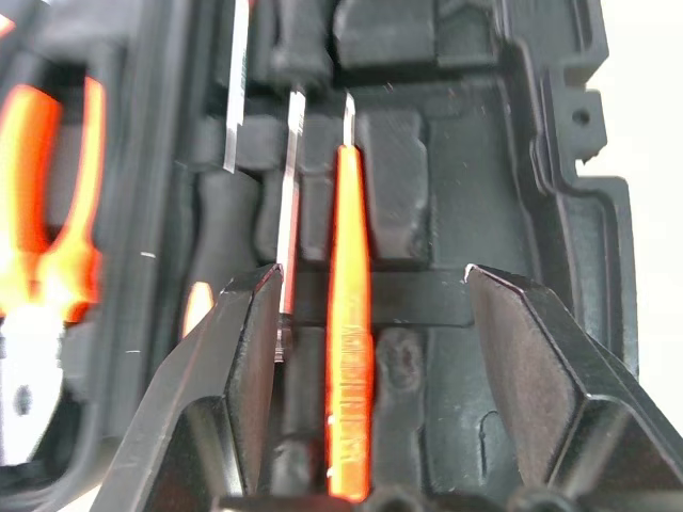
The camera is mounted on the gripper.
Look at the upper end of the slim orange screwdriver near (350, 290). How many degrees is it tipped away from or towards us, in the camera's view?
away by 16°
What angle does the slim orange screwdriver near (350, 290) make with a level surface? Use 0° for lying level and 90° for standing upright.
4°
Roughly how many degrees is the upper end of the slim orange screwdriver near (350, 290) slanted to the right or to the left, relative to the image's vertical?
0°
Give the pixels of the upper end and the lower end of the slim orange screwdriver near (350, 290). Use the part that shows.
(350, 93) and (350, 501)
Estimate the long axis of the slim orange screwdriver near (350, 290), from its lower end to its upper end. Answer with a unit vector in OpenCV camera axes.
(0.01, -0.95, 0.31)
